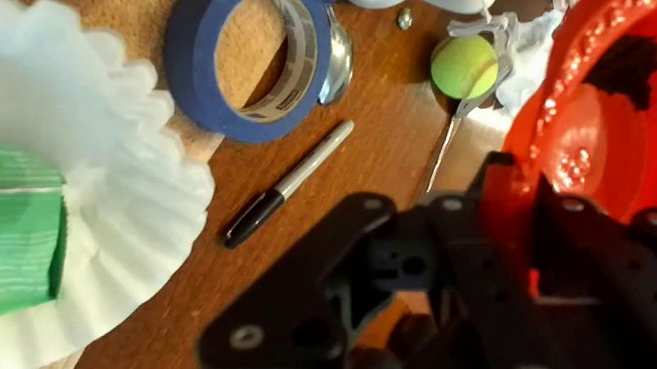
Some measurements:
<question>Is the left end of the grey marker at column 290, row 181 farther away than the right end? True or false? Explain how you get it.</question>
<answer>Ends: left column 224, row 246; right column 352, row 121
Axis, right to left (right, down, forward): x=-0.63, y=0.66, z=-0.41
Result: False</answer>
